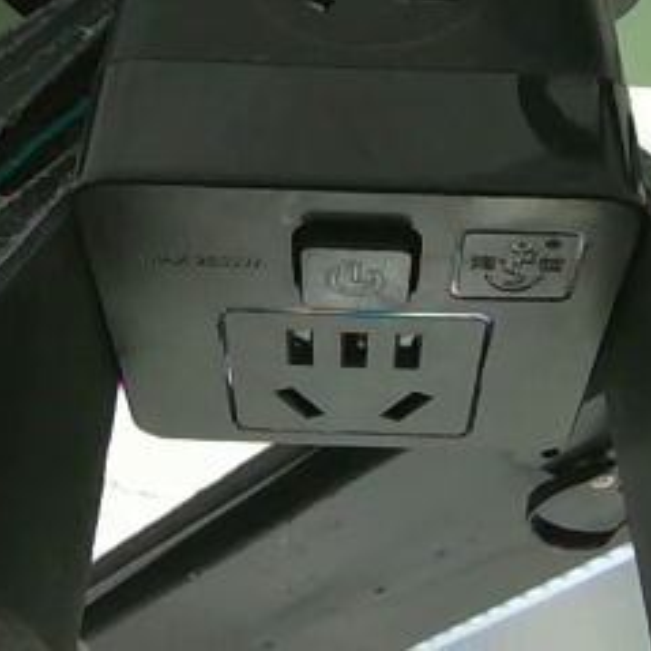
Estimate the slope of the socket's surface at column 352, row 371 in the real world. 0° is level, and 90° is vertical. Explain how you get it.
Normal (right, down, forward): x=-0.04, y=0.83, z=-0.56
Up: x=0.03, y=0.82, z=-0.57
Result: 4°

